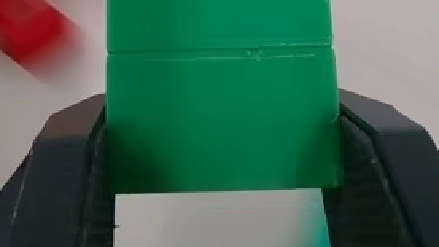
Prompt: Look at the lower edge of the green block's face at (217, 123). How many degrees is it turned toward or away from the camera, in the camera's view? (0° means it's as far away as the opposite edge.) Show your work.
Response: Normal (right, down, forward): x=0.03, y=-0.03, z=-1.00
Result: 2° toward

